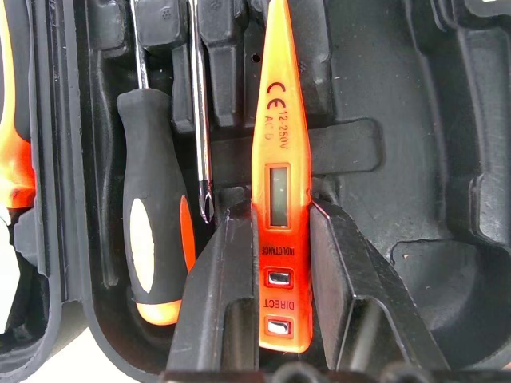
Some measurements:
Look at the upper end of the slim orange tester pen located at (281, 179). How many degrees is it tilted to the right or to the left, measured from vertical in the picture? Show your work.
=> Ends: upper (276, 0); lower (285, 352)
Result: left by 1 deg
